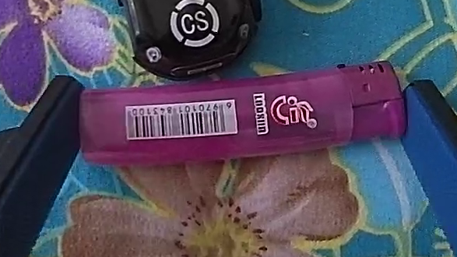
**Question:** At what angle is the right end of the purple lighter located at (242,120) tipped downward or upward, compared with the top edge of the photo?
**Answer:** 6 degrees upward

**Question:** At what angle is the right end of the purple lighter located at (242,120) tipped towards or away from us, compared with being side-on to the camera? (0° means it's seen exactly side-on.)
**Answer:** 3 degrees away from us

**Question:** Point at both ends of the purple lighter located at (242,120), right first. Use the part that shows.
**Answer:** (405,96) and (78,130)

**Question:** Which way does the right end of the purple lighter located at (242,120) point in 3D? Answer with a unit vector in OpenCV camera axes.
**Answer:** x=0.99, y=-0.10, z=0.01

